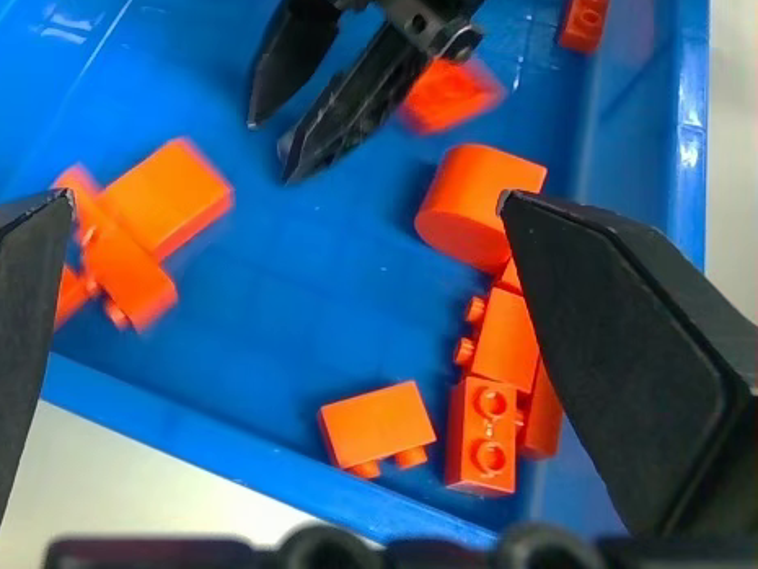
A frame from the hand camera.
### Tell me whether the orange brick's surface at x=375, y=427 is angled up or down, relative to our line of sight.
up

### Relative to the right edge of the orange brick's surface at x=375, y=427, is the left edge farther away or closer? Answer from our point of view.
closer

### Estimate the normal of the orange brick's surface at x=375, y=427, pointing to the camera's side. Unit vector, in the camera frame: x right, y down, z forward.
(0.20, -0.37, -0.91)

